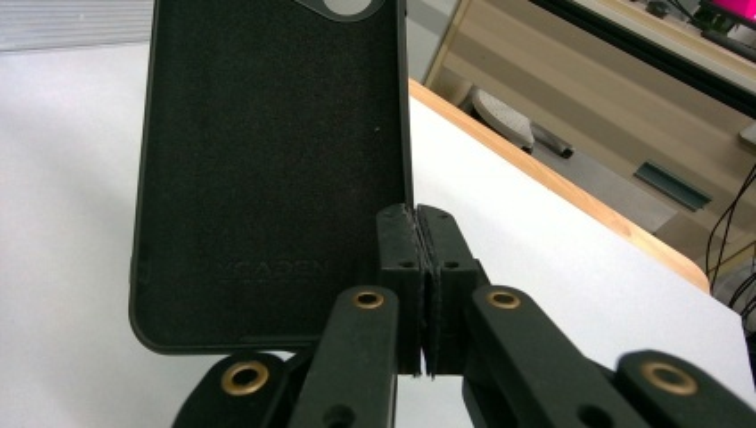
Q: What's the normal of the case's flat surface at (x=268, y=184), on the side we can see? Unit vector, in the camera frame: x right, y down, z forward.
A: (0.10, -0.20, -0.98)
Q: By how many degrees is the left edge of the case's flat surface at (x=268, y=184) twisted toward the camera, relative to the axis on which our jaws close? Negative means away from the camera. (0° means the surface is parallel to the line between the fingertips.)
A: 5
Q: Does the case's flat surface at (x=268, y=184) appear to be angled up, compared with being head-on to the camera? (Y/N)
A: Y
